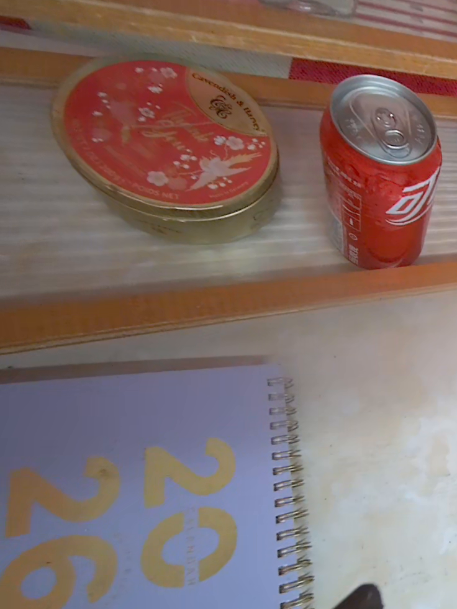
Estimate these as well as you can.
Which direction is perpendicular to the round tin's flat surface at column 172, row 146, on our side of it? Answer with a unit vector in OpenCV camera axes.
x=-0.16, y=-0.37, z=-0.92
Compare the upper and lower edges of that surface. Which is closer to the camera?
lower
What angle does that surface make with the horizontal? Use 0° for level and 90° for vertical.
8 degrees
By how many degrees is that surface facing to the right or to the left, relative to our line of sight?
left by 11 degrees
